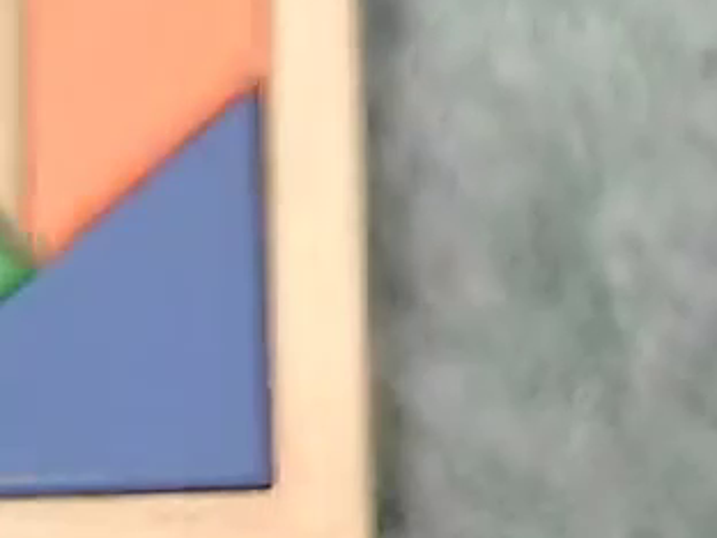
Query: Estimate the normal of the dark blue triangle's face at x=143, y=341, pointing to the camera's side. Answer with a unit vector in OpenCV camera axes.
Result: x=-0.12, y=-0.28, z=-0.95
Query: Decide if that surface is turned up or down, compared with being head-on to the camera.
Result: up
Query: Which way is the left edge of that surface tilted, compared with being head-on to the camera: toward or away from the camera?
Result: away from the camera
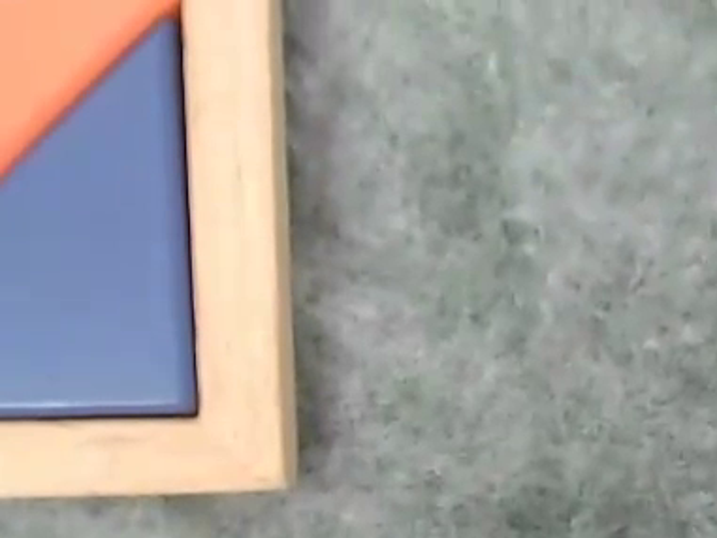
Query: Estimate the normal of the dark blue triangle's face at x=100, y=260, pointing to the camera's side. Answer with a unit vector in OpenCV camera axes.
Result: x=-0.11, y=-0.11, z=-0.99
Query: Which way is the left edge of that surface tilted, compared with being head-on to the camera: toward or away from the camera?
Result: away from the camera
